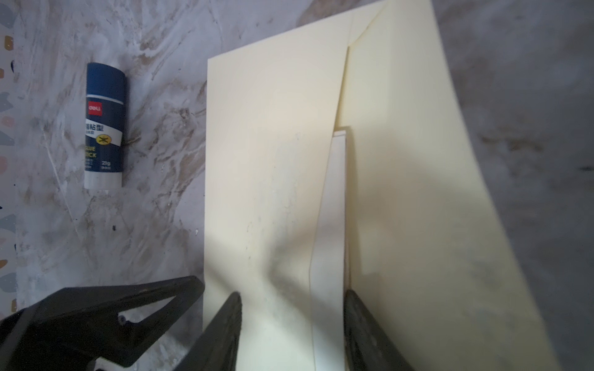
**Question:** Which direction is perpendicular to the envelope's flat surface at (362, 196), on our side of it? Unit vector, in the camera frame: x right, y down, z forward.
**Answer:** (-0.44, 0.03, -0.90)

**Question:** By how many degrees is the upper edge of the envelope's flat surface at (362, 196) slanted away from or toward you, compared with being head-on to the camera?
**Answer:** 4 degrees toward

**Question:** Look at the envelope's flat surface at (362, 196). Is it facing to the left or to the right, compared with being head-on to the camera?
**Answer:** left

